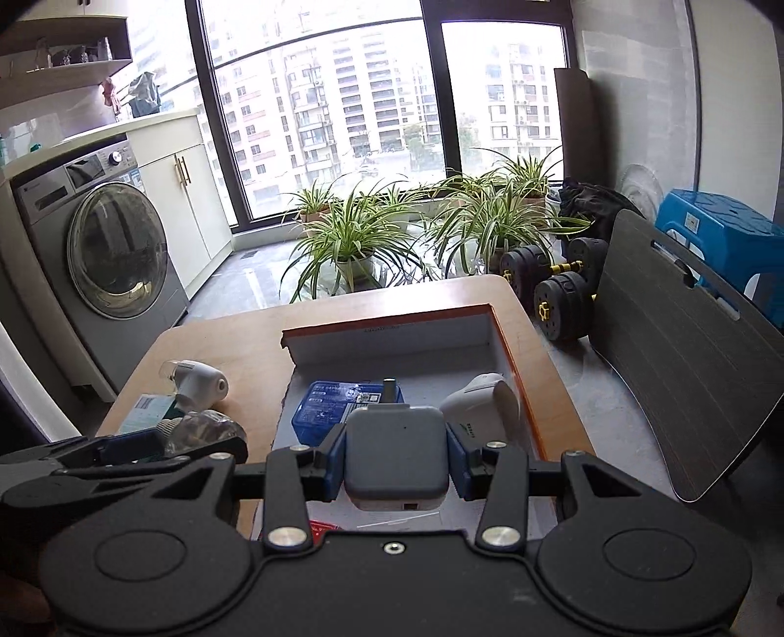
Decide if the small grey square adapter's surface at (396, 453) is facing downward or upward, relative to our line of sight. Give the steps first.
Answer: Normal (right, down, forward): x=-0.09, y=-0.68, z=-0.73
Result: Upward.
